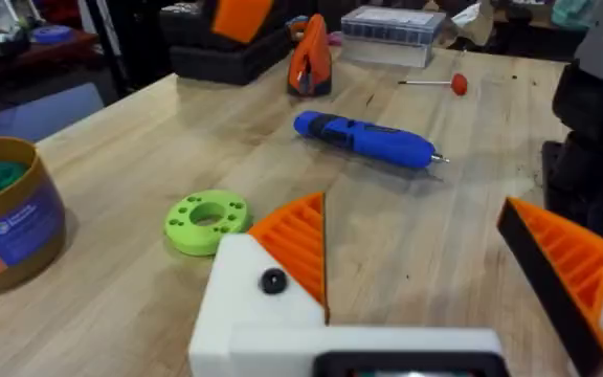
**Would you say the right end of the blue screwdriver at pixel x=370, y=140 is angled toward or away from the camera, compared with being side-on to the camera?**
Toward

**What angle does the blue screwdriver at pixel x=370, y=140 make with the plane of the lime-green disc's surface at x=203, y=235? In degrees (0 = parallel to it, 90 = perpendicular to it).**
0 degrees

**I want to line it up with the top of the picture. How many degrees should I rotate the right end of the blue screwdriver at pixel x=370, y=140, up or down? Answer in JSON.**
{"turn": "up", "degrees": 17}

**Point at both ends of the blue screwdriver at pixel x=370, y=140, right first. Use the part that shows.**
x=448, y=163 and x=295, y=117

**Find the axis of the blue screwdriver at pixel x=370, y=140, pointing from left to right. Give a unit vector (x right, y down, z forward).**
[0.81, 0.32, -0.48]

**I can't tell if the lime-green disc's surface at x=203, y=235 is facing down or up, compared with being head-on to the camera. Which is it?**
Up

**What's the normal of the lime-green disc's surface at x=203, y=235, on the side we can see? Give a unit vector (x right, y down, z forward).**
[-0.05, -0.79, -0.61]

